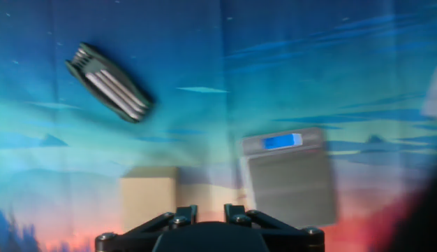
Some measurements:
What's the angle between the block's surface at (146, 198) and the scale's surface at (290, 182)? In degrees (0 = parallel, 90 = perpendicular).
3 deg.
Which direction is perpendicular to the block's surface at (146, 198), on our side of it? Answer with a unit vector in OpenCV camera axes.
(0.02, 0.04, -1.00)
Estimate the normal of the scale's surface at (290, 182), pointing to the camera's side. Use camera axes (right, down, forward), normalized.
(0.05, 0.09, -0.99)
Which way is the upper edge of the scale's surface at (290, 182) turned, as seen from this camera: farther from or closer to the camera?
Closer.
